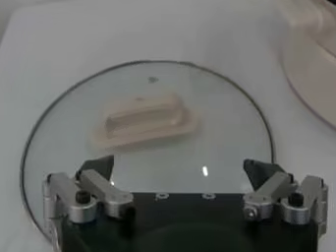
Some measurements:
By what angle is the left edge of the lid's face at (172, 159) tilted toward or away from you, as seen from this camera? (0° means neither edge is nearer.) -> 3 deg away
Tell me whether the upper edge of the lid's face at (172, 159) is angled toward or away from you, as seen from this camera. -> Away
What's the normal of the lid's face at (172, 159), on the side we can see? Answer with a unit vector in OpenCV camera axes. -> (-0.05, -0.60, -0.80)
